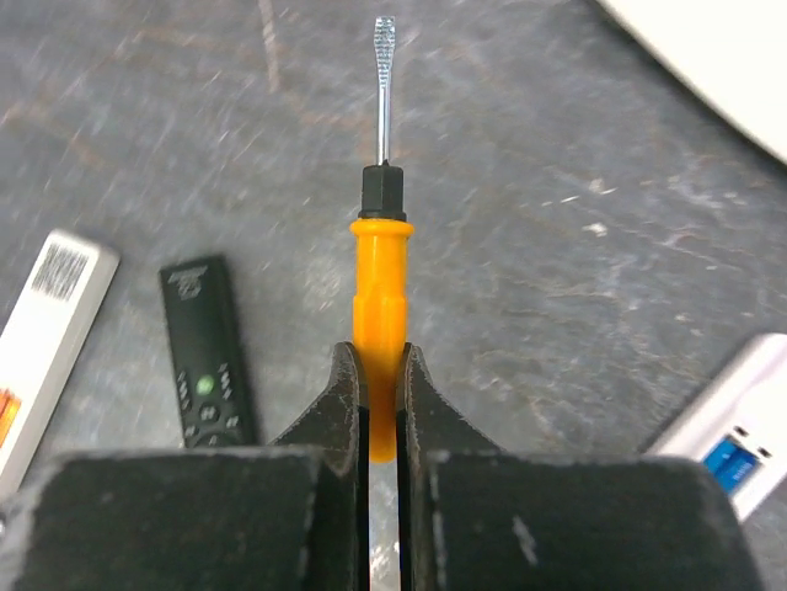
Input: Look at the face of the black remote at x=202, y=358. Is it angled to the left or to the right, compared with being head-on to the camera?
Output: to the left
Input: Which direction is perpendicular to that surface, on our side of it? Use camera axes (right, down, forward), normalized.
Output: [-0.10, -0.15, -0.98]
